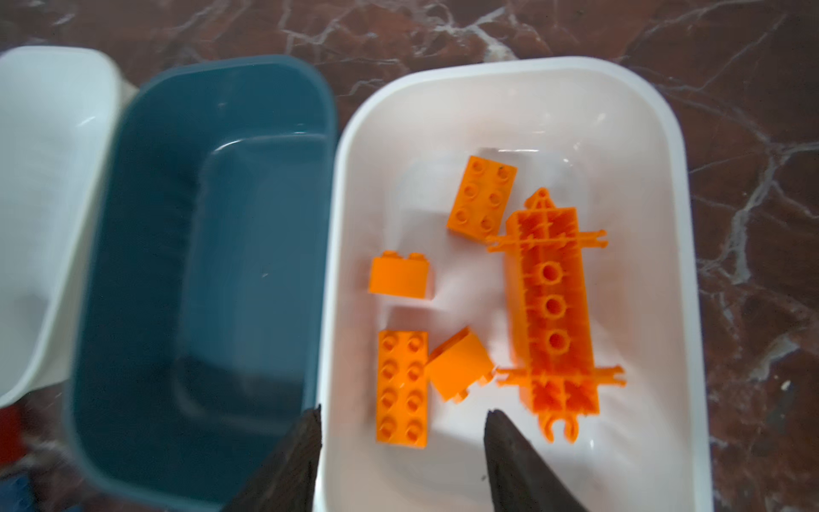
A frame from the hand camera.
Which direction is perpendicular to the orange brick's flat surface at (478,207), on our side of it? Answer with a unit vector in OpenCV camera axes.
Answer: (-0.12, -0.11, -0.99)
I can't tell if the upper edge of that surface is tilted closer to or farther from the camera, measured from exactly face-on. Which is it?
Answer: Farther from the camera
